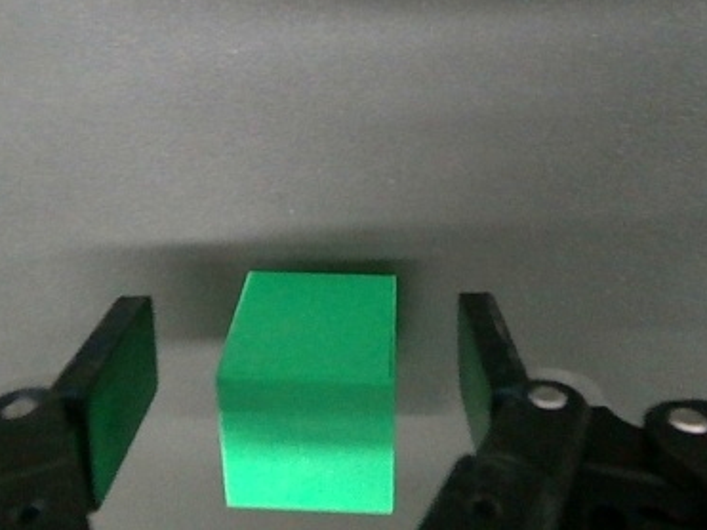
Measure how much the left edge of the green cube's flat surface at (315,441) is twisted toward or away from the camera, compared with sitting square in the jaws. 4° away from the camera
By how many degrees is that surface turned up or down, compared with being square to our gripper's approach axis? 9° down
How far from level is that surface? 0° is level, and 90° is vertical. 5°
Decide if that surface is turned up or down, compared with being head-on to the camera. down
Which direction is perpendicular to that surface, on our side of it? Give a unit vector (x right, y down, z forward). x=-0.07, y=0.46, z=-0.88
